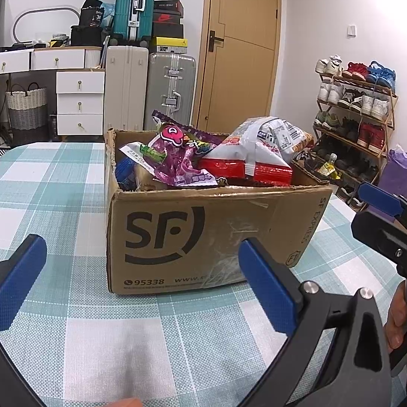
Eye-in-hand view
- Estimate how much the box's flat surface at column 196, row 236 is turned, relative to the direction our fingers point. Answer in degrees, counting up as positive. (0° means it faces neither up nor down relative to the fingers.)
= -9
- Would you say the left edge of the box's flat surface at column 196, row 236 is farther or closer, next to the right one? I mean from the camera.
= closer
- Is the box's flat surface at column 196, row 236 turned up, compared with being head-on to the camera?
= nope
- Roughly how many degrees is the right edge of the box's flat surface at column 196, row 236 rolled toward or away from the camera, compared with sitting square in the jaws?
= away by 5 degrees
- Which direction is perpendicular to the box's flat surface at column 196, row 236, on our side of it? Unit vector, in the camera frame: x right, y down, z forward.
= (0.33, 0.54, -0.78)
